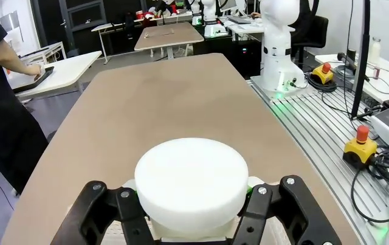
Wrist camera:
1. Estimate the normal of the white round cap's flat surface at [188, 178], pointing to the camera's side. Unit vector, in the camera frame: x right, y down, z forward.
x=-0.05, y=-0.83, z=-0.56
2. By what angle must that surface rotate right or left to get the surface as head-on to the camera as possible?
turn it 5 degrees right
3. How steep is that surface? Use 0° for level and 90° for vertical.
3 degrees
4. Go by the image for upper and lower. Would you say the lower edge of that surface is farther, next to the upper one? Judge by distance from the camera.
no
